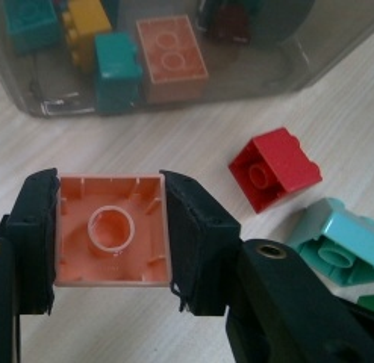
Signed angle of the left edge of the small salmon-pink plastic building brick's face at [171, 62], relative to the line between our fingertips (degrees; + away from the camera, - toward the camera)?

-6

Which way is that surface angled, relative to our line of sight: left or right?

Right

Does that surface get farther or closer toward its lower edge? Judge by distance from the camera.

Farther

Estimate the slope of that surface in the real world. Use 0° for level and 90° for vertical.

86°

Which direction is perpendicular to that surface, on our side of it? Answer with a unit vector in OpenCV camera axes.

[0.19, 0.94, -0.28]

